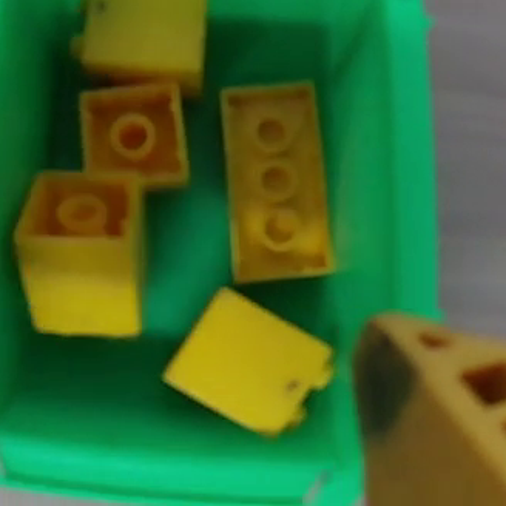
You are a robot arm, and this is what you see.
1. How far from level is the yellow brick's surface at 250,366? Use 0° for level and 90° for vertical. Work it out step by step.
Normal (right, down, forward): (0.07, -0.05, -1.00)
Up: (0.06, -0.07, -1.00)
Result: 1°
